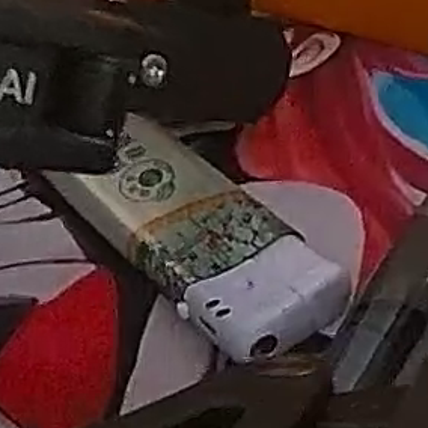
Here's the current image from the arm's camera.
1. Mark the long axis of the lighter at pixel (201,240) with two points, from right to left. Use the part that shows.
(321,341) and (86,134)
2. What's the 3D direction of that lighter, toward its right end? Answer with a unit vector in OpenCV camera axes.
x=0.59, y=0.48, z=-0.65
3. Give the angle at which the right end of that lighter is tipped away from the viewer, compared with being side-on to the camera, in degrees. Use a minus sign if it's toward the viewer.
-41
